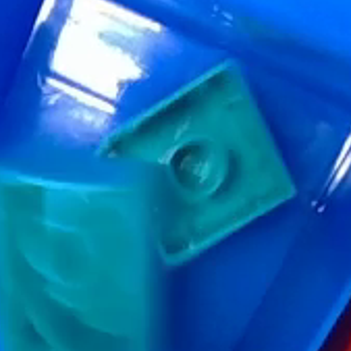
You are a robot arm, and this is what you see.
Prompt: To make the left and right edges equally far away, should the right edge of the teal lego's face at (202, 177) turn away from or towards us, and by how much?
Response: Turn it 1° away from us

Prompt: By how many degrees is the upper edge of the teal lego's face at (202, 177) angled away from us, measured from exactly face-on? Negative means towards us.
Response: -1

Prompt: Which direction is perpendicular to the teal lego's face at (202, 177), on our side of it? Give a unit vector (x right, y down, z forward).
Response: (-0.05, 0.02, -1.00)

